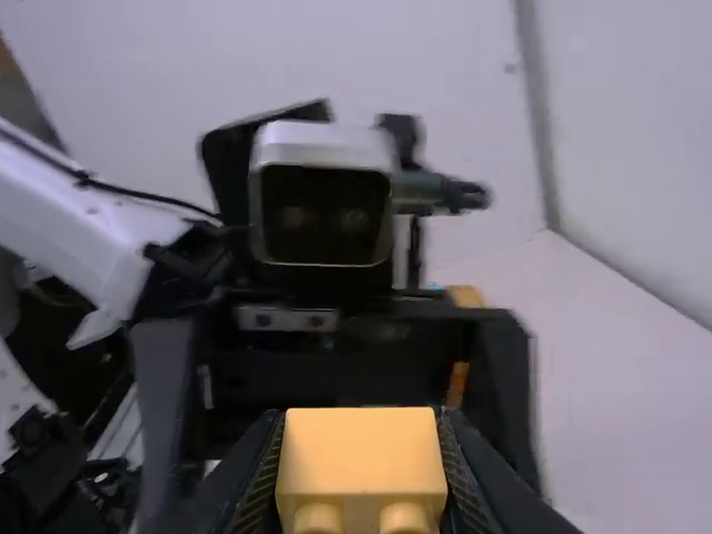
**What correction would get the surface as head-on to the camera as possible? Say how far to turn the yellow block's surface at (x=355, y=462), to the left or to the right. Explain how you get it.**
Normal (right, down, forward): [-0.01, -0.77, -0.64]
Result: 0°

